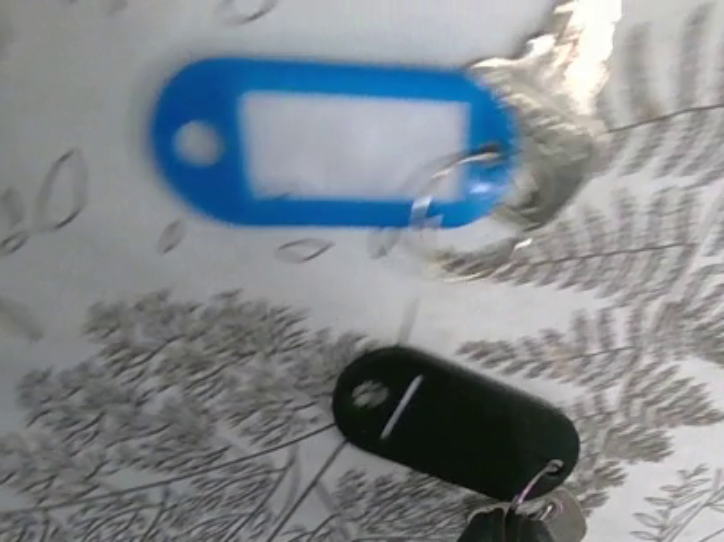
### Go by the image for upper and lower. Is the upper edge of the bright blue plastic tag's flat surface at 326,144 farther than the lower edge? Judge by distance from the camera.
no

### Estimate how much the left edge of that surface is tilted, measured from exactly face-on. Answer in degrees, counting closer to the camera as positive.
2

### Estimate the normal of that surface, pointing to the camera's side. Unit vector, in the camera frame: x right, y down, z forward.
(0.08, 0.38, -0.92)

